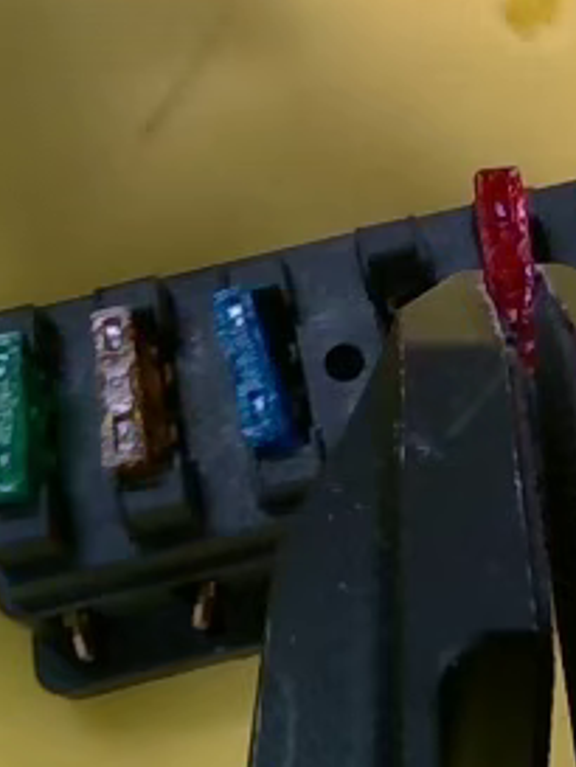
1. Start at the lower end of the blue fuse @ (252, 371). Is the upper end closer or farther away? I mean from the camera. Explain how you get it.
Ends: upper (227, 287); lower (277, 457)
Axis, lower to upper (right, down, forward): x=-0.27, y=-0.86, z=0.42
Result: Farther away
